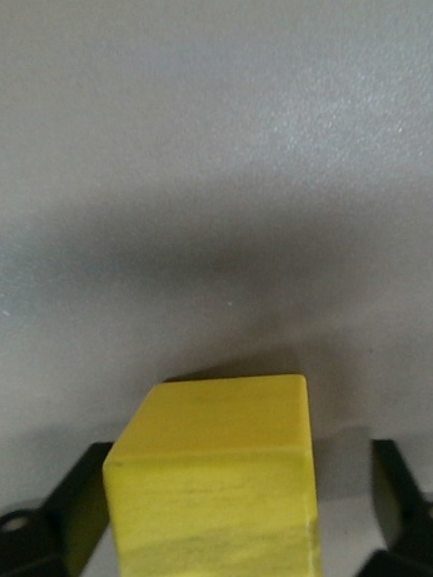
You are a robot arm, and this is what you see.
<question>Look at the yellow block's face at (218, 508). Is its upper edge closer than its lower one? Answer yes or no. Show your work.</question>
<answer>Normal (right, down, forward): [-0.14, 0.20, -0.97]
Result: Yes</answer>
